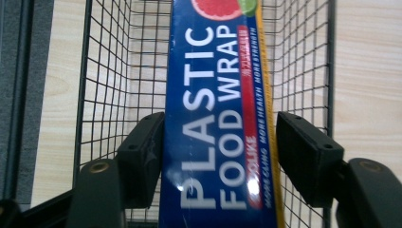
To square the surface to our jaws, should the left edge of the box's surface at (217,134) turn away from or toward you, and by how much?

turn it 3 degrees toward me

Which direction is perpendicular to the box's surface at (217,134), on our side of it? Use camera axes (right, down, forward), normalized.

x=-0.06, y=-0.22, z=-0.97

